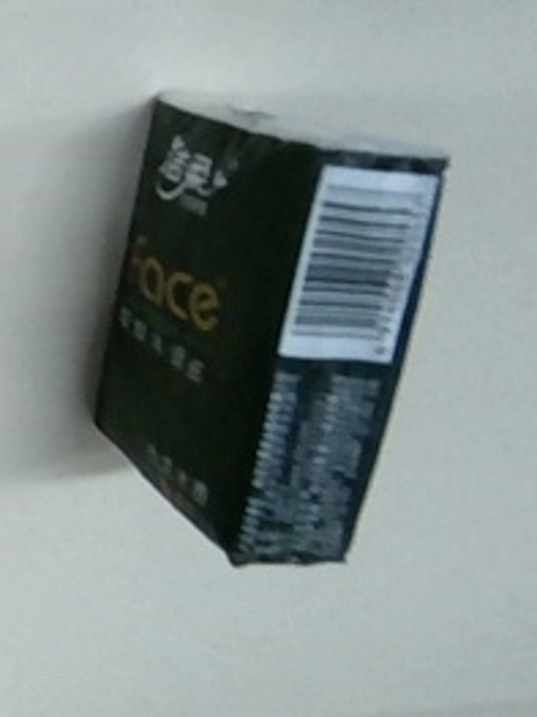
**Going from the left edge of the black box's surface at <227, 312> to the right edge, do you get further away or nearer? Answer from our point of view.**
Nearer.

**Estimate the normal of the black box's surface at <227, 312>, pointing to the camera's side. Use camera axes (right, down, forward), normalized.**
[-0.78, -0.02, -0.63]

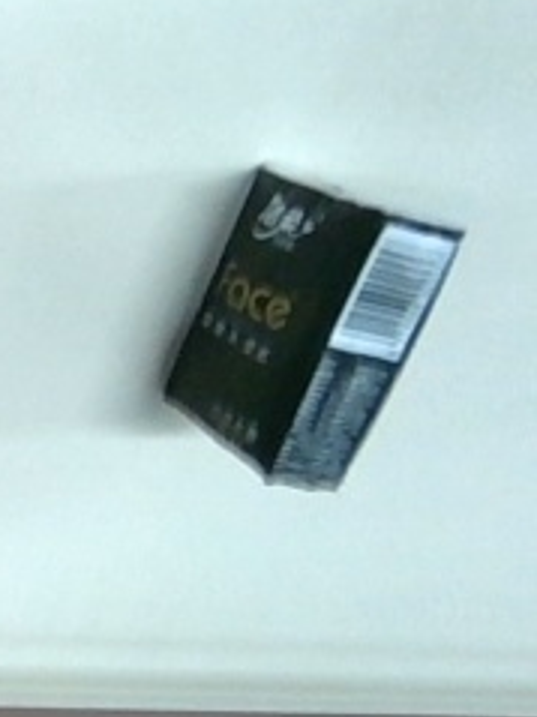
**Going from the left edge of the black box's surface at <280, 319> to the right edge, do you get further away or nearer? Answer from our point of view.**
Nearer.

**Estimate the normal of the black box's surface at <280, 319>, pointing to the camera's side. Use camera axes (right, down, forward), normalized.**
[-0.71, -0.18, -0.68]

